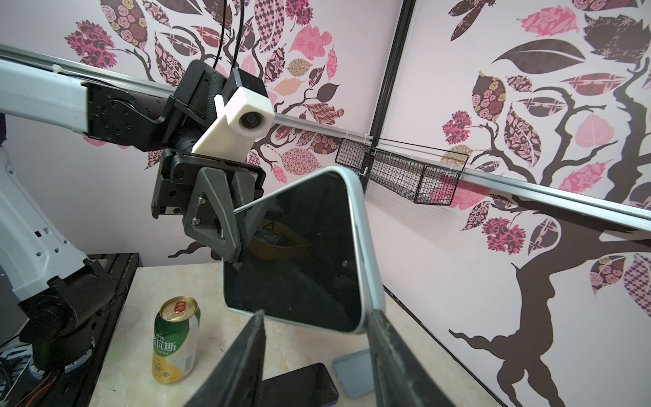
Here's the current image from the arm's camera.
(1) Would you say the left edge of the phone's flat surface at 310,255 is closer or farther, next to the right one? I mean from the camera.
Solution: farther
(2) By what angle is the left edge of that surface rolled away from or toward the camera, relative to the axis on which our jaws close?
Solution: away from the camera by 48°
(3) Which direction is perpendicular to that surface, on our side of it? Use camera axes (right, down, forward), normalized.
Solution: [-0.71, -0.05, -0.70]
